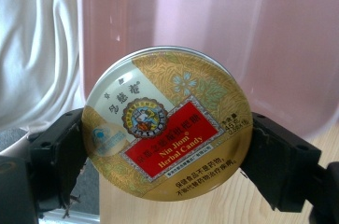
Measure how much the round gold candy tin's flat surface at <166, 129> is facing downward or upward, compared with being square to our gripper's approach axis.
downward by 2 degrees

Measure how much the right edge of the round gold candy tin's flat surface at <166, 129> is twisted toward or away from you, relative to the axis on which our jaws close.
toward me by 4 degrees

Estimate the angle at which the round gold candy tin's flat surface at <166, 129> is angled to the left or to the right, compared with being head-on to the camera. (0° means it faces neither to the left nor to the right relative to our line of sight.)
to the right by 3 degrees

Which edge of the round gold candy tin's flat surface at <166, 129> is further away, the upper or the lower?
the lower edge

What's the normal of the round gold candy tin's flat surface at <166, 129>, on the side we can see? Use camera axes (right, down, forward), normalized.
x=0.06, y=0.34, z=-0.94

